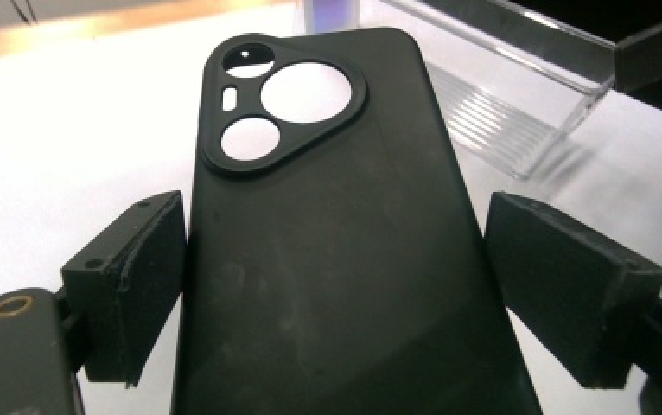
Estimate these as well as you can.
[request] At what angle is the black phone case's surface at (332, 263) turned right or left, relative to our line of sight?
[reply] Right by 1°
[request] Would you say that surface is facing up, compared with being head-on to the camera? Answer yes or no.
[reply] Yes
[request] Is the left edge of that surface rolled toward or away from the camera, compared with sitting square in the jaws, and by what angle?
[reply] Away by 5°
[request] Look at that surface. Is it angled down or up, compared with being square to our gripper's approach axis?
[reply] Up
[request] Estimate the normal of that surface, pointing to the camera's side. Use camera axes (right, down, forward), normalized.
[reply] (0.00, -0.45, -0.89)
